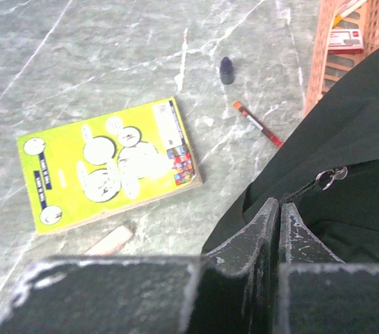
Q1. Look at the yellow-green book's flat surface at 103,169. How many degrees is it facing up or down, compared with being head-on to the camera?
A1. Up by 15°.

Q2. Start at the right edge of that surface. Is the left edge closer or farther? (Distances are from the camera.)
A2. Farther.

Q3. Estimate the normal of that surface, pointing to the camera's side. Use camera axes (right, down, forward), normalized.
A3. (-0.16, -0.24, -0.96)

